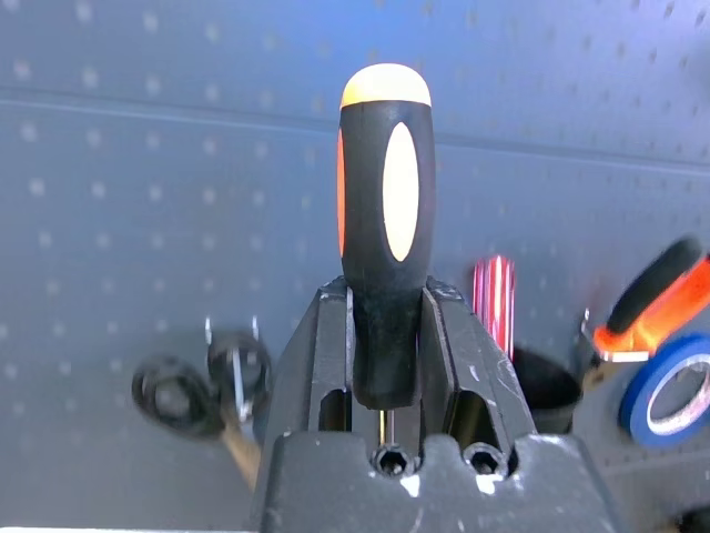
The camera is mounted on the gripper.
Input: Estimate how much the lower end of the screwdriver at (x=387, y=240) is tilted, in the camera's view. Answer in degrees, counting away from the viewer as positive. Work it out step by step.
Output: Ends: lower (x=383, y=410); upper (x=390, y=63)
Axis, upper to lower (right, down, forward): [0.00, 0.96, 0.27]
Result: 14
